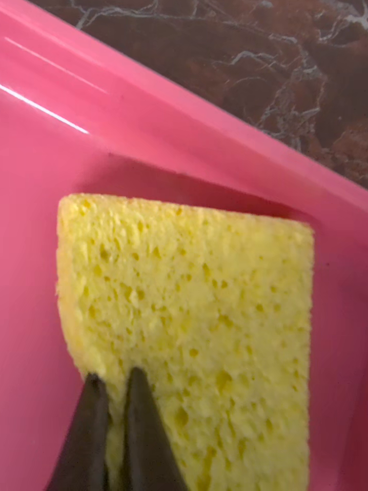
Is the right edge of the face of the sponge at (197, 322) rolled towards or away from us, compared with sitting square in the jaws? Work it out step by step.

Normal (right, down, forward): (0.42, -0.06, -0.91)
Line between the fingertips: (0.98, -0.01, 0.19)
Result: Away from us.

